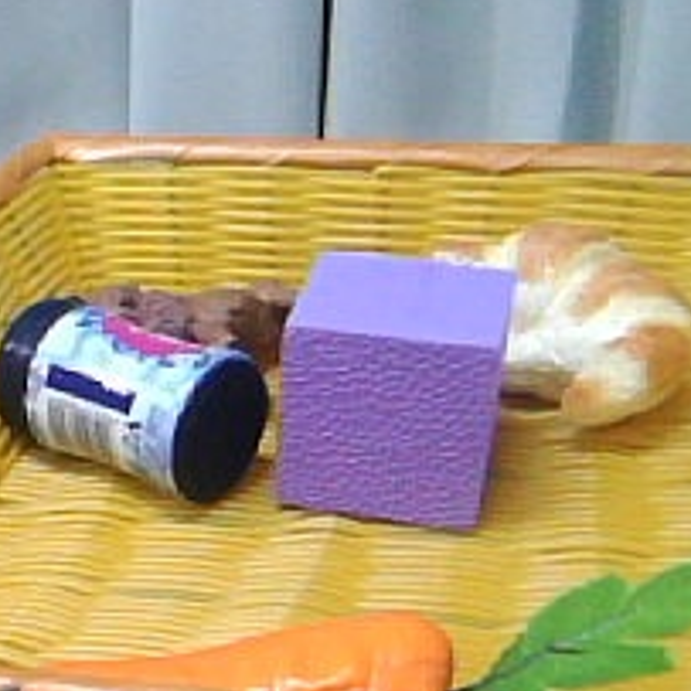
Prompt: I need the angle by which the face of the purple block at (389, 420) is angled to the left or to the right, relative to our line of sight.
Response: left by 8 degrees

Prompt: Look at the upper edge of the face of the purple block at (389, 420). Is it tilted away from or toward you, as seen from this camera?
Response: toward

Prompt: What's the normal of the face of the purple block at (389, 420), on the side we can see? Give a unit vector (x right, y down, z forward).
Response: [-0.14, 0.42, -0.89]

